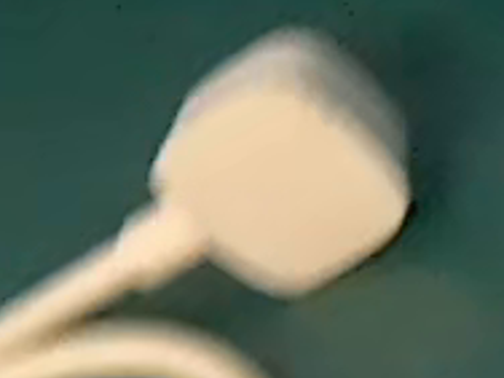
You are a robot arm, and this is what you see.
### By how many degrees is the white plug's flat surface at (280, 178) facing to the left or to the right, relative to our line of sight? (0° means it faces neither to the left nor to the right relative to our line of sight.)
Left by 17 degrees

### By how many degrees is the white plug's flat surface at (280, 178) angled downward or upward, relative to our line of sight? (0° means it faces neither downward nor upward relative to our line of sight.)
Down by 27 degrees

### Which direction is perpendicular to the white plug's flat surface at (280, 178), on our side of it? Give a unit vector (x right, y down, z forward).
x=-0.28, y=0.45, z=-0.85

